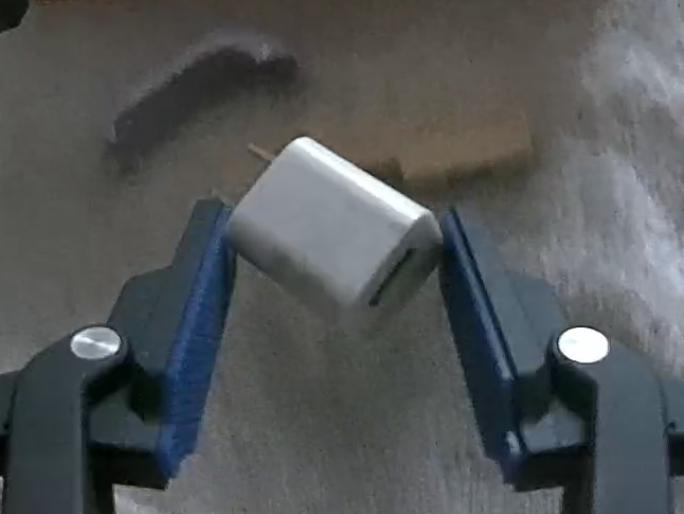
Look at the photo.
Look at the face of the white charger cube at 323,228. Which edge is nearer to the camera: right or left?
The right edge
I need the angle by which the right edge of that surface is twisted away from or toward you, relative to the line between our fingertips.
Toward me by 18°
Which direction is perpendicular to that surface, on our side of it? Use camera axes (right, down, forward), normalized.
x=-0.30, y=-0.25, z=-0.92
